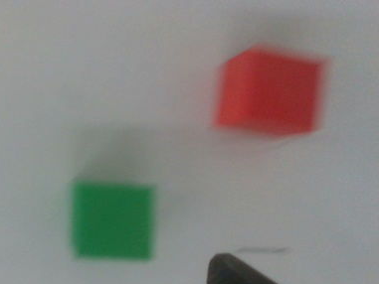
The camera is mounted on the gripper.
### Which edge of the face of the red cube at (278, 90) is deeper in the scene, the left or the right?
the right edge

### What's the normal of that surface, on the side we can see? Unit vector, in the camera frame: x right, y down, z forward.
x=0.13, y=0.06, z=-0.99

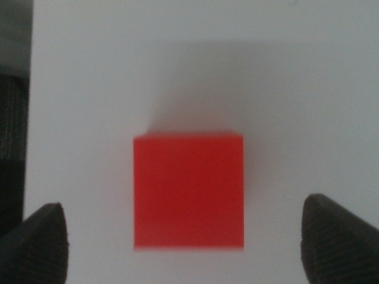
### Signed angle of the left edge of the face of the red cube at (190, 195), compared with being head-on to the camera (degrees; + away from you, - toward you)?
2

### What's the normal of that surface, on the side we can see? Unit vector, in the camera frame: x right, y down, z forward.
x=-0.04, y=-0.02, z=-1.00

